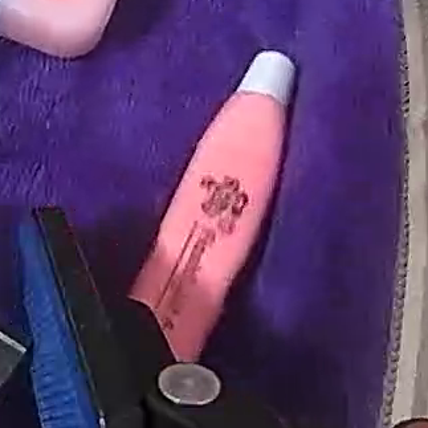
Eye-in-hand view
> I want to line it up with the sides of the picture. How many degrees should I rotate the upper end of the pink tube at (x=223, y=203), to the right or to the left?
Turn it left by 22°
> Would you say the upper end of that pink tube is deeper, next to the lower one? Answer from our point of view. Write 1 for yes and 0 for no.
1
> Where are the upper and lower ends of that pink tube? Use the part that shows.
(x=278, y=52) and (x=159, y=351)
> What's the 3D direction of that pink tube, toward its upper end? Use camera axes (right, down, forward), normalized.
(0.33, -0.84, 0.43)
